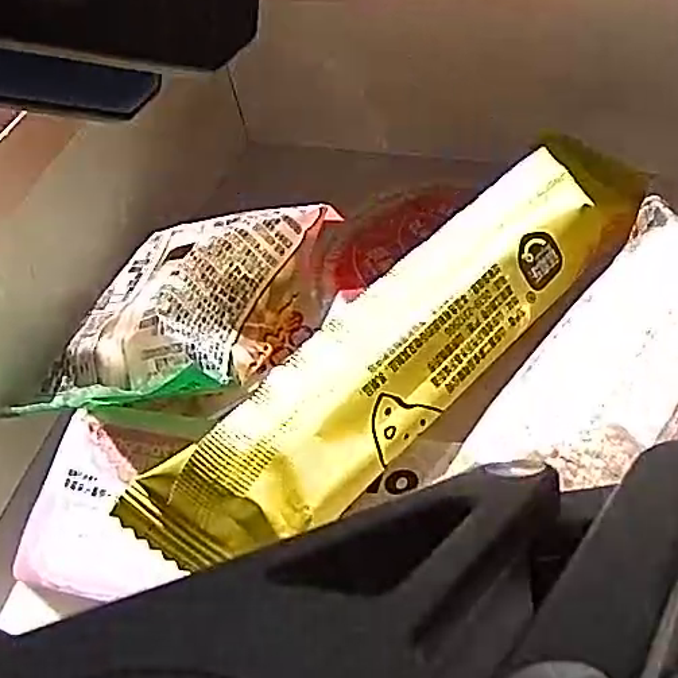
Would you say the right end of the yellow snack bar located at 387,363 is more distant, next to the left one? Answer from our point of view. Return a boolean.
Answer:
true
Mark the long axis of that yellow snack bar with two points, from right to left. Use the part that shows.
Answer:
624,156 and 163,575
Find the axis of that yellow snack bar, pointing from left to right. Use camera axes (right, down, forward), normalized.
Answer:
x=0.67, y=-0.55, z=0.50
